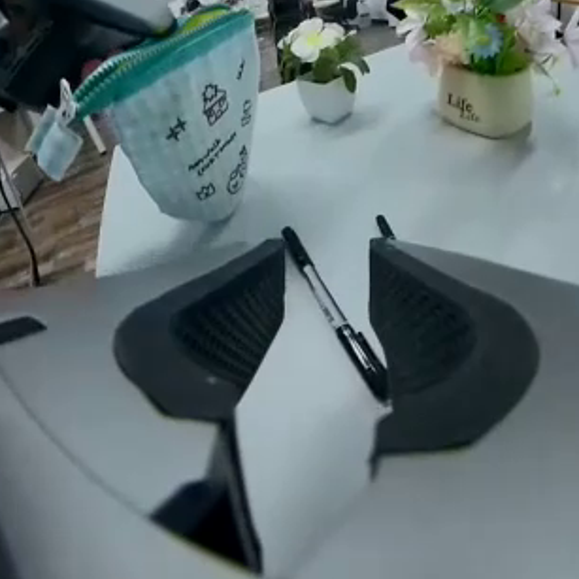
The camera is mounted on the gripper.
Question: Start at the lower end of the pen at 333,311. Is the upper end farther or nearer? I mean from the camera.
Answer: farther

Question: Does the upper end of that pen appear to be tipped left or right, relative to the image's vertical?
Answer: left

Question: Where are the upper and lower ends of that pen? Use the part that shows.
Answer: 283,228 and 392,397

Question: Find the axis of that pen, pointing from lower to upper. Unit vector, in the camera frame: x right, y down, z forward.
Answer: x=-0.38, y=-0.75, z=0.54

